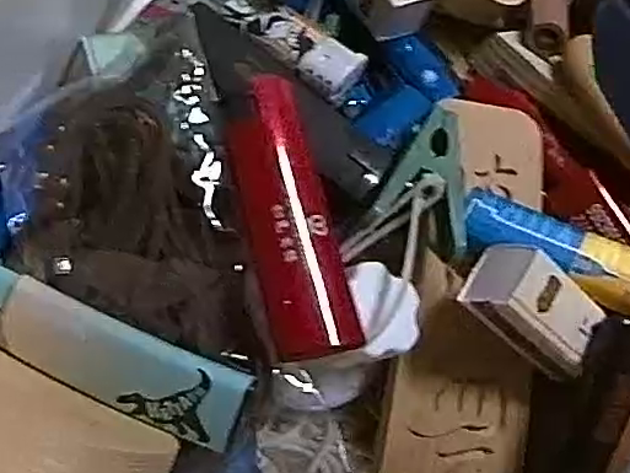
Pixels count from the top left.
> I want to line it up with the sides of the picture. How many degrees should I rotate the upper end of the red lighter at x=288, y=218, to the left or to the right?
Turn it 15 degrees right.
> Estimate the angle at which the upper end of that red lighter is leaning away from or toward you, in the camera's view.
15 degrees away.
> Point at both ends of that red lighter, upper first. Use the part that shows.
x=251, y=76 and x=326, y=357
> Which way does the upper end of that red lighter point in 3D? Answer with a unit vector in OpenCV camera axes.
x=-0.25, y=-0.94, z=0.23
